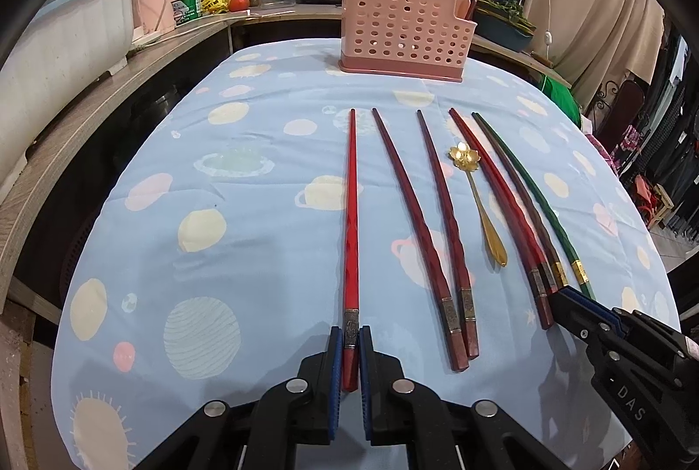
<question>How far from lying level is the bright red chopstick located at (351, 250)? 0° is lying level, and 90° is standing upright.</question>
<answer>0°</answer>
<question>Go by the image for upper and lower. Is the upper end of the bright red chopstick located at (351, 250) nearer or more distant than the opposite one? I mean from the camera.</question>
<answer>more distant</answer>
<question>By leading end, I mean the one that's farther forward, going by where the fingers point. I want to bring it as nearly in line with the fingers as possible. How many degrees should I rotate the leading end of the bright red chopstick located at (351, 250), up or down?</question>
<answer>turn it 45° down</answer>
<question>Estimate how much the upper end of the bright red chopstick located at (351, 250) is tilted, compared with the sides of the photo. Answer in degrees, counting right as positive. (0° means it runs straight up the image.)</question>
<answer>0</answer>
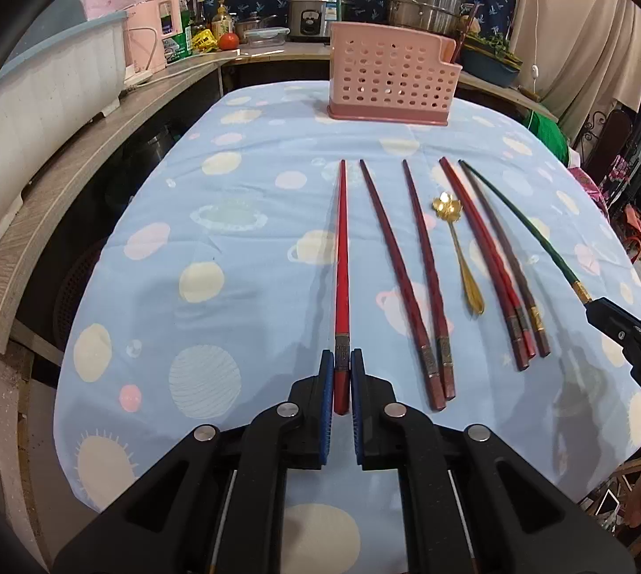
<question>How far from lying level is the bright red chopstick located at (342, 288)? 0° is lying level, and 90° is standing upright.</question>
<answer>10°</answer>
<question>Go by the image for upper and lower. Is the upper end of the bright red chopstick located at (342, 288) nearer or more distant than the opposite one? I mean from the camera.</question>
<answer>more distant</answer>
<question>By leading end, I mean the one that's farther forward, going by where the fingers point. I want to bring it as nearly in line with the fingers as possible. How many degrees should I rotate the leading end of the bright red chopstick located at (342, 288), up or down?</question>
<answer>turn it 33° down</answer>
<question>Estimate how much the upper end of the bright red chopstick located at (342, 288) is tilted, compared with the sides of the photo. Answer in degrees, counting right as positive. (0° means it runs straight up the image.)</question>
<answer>0</answer>
